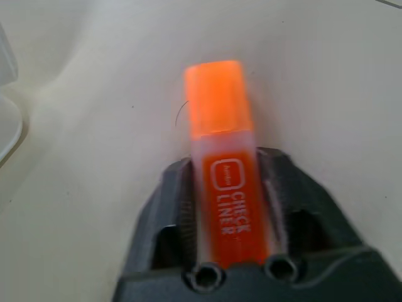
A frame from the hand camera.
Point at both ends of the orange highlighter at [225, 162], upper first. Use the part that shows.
[213, 62] and [238, 267]
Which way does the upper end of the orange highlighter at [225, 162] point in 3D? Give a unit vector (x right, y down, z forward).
(-0.10, -0.97, 0.23)
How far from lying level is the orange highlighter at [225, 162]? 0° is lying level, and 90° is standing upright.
3°
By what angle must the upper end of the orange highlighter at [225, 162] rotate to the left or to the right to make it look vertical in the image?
turn it 7° right
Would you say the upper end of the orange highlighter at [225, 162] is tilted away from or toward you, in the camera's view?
away
